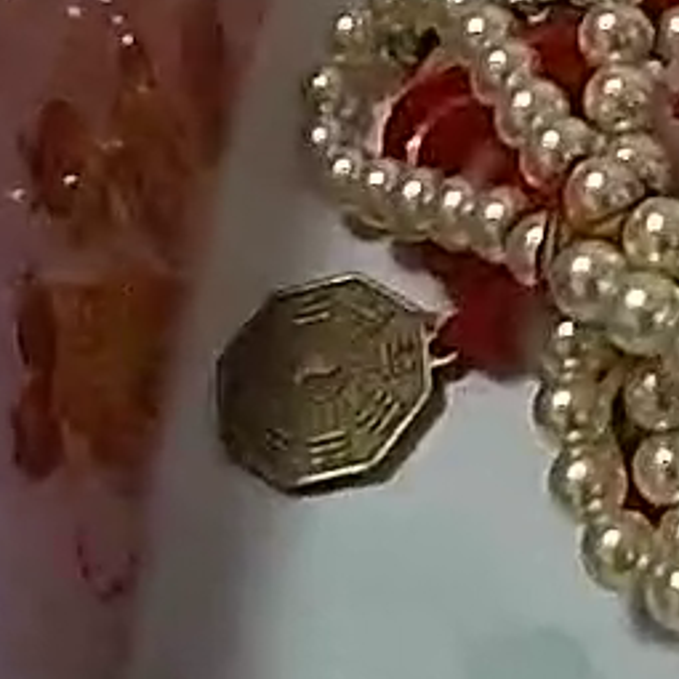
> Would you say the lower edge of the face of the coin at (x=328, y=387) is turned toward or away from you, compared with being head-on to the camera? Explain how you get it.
Normal (right, down, forward): x=-0.33, y=-0.52, z=-0.79
Result: Toward.
